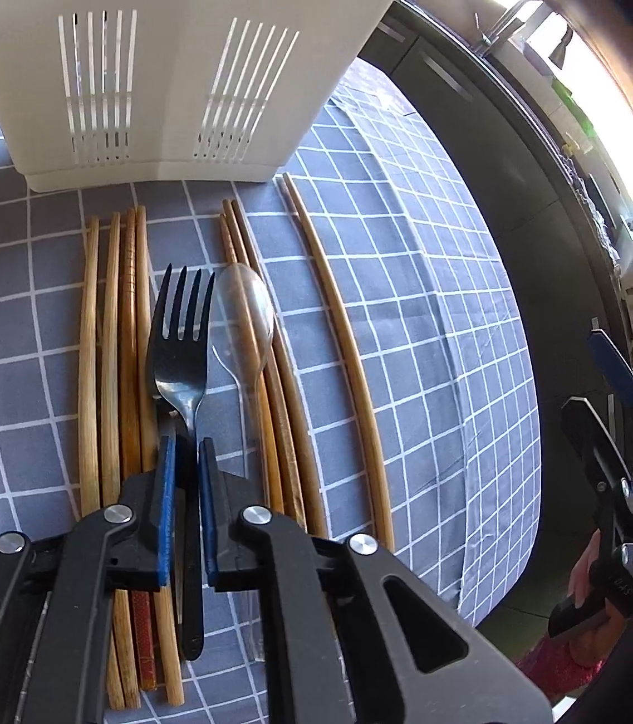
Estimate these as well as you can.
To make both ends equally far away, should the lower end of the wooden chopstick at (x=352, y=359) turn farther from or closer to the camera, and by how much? turn it 4 deg farther from the camera
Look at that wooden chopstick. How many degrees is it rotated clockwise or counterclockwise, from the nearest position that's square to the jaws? 14 deg CCW
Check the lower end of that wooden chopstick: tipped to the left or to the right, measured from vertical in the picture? right
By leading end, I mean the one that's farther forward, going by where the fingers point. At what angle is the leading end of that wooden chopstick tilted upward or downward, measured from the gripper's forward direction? 65 deg up
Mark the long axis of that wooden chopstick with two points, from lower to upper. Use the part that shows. (x=384, y=553) and (x=283, y=173)
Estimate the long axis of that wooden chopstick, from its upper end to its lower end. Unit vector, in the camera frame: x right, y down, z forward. x=0.26, y=0.96, z=-0.07
